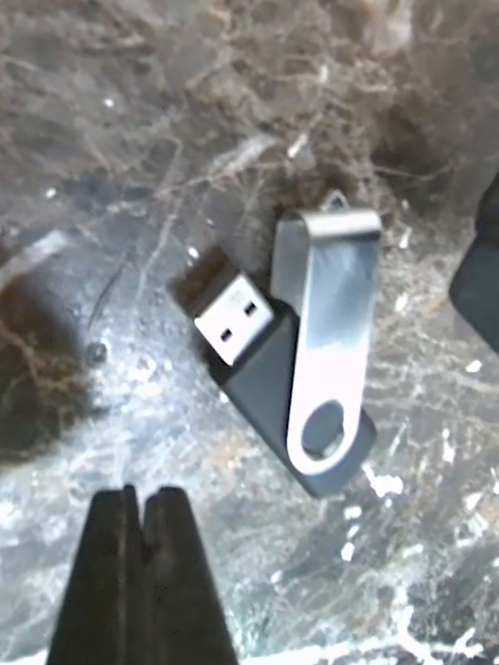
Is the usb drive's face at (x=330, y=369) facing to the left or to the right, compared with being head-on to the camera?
Right
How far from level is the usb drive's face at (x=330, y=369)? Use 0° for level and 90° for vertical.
1 degree
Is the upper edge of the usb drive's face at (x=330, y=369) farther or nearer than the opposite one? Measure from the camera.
Nearer
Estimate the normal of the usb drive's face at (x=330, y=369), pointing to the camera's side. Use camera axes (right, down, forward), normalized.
x=0.54, y=0.43, z=-0.72
